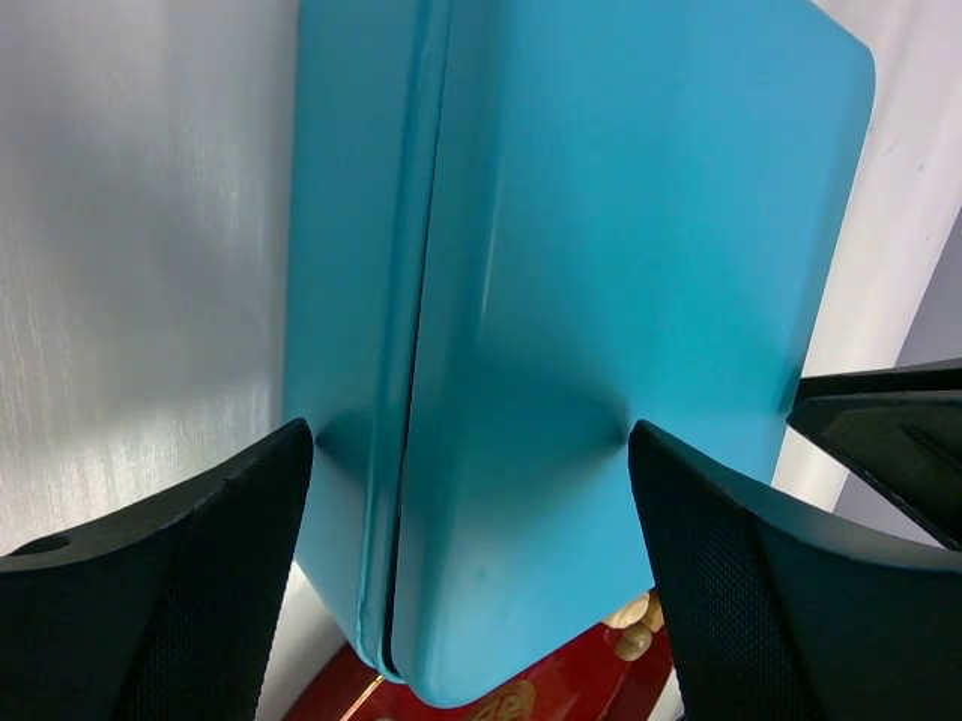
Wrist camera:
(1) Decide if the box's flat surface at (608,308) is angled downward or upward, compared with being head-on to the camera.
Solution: Down.
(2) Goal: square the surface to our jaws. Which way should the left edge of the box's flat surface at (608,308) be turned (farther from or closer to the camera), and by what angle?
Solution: Turn it 41 degrees farther from the camera.
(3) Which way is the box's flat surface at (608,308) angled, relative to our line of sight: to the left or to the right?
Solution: Right.
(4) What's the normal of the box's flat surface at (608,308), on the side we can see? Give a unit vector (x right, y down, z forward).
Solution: [0.66, 0.29, -0.69]
